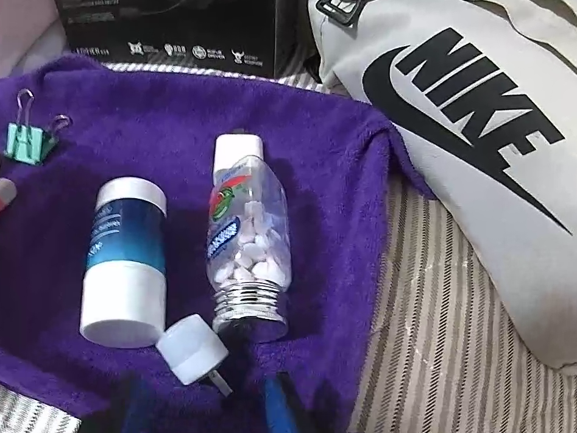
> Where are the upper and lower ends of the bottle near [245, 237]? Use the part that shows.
[234, 133] and [255, 342]
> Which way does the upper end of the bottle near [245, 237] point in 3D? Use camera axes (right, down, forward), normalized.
[-0.14, -0.82, 0.55]
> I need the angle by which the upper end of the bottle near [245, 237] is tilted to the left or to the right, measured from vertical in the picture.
Left by 6°.
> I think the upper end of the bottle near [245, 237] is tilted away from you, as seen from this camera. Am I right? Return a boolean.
True
